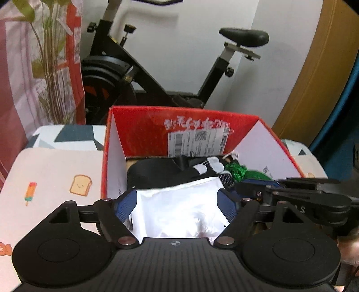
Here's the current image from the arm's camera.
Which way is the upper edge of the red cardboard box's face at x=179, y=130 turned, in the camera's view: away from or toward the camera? Toward
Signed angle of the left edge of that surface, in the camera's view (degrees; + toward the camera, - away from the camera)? 17
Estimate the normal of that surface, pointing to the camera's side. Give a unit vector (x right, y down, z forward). [0.24, 0.65, -0.72]
